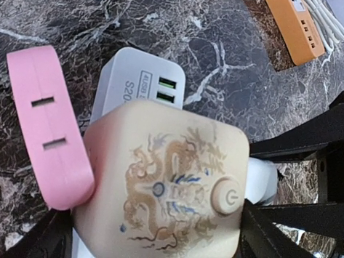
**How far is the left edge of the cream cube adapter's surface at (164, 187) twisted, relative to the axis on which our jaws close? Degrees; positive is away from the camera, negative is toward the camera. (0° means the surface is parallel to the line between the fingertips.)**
-23

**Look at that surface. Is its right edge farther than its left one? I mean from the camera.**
Yep

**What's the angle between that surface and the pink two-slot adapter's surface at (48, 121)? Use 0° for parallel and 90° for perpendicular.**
4°

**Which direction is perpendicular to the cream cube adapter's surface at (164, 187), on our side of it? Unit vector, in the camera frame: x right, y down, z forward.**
(0.46, -0.13, -0.88)

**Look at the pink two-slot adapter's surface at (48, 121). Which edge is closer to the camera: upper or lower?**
The lower edge

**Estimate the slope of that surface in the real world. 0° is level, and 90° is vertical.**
7°

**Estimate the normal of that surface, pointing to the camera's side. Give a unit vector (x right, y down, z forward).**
(0.44, -0.20, -0.88)

